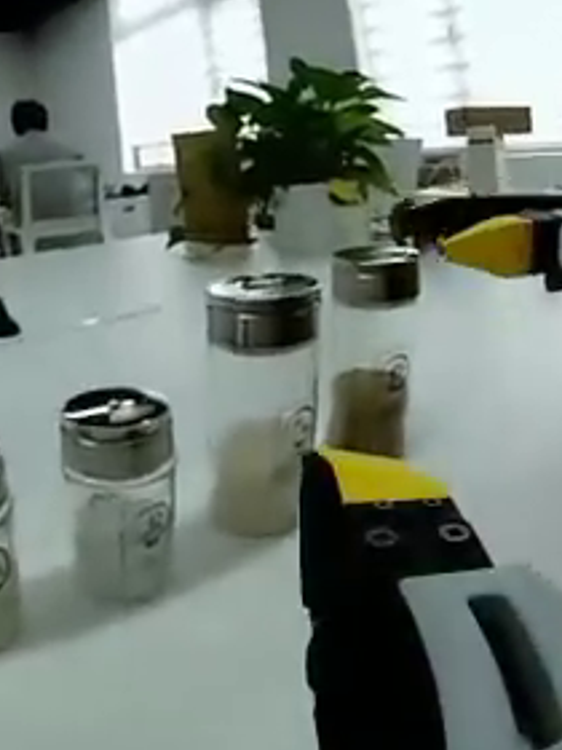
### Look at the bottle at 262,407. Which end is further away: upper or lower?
The lower end

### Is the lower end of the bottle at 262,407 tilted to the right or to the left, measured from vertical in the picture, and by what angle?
To the left by 2 degrees

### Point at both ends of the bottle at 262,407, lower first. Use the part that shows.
252,537 and 263,276

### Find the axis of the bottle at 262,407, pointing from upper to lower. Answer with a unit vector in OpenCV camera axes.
(-0.01, 0.94, 0.33)

